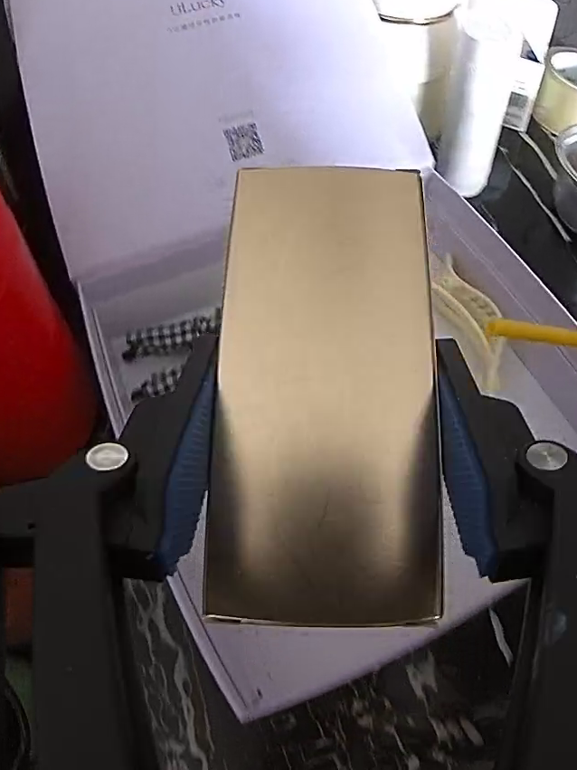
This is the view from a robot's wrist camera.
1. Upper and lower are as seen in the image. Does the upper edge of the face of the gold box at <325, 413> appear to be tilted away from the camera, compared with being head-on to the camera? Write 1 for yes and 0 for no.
1
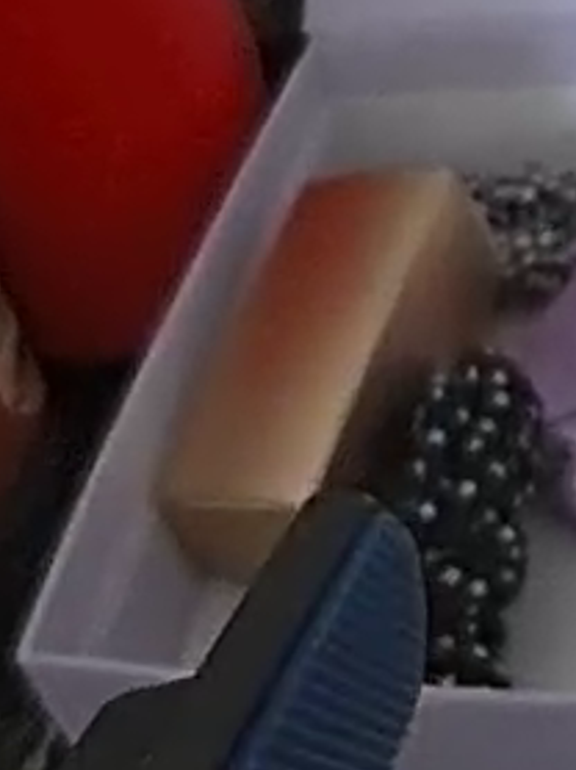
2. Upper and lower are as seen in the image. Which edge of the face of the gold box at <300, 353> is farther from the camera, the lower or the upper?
Upper.
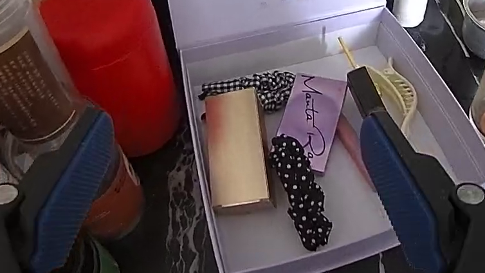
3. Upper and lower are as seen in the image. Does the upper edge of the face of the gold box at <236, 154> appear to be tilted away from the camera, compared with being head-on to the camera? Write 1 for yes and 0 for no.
1
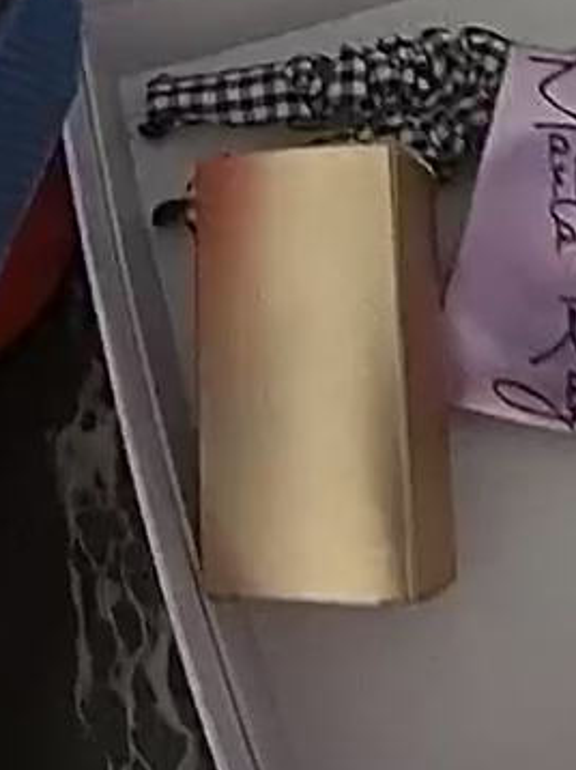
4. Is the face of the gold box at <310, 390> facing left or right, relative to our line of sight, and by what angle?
16° left.
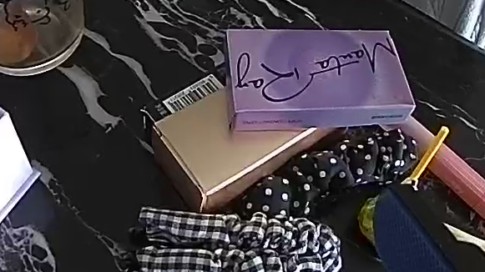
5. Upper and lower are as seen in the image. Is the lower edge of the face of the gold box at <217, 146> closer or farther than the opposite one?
Closer.
